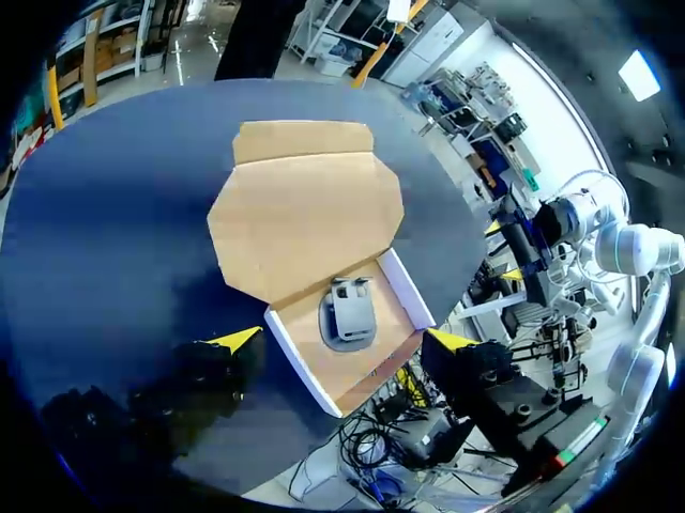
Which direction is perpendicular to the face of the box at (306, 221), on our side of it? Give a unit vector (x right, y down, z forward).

x=0.65, y=0.10, z=-0.75

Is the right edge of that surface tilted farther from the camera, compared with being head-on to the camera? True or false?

True.

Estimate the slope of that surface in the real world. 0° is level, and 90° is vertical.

29°.

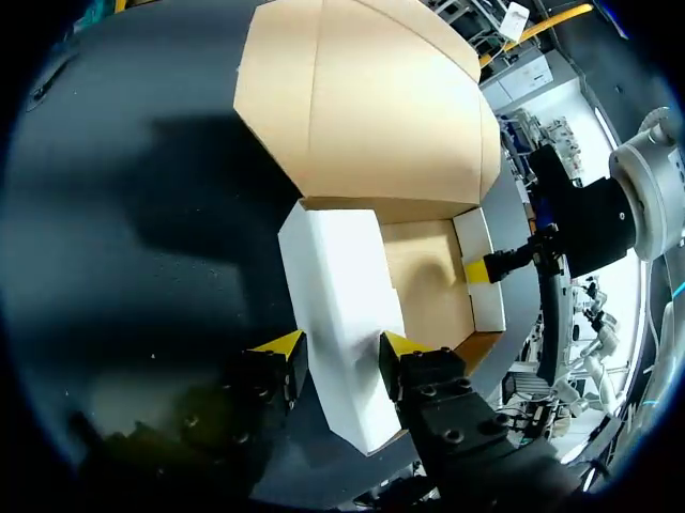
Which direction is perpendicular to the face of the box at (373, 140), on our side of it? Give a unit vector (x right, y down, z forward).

x=0.53, y=0.25, z=-0.81

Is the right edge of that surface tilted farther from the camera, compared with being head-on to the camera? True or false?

True.

